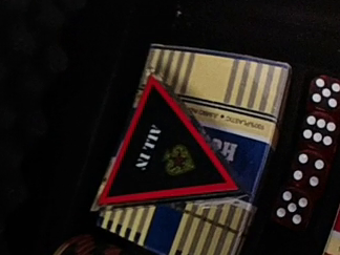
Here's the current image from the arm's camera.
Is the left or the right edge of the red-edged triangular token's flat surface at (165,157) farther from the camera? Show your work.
Normal (right, down, forward): (-0.39, -0.28, -0.88)
Result: left
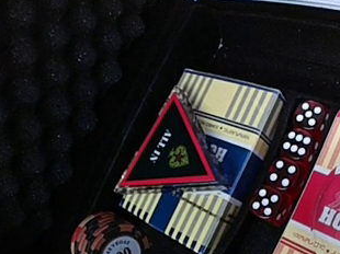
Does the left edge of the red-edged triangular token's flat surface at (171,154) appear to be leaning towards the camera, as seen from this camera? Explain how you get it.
Normal (right, down, forward): (-0.56, -0.39, -0.73)
Result: no
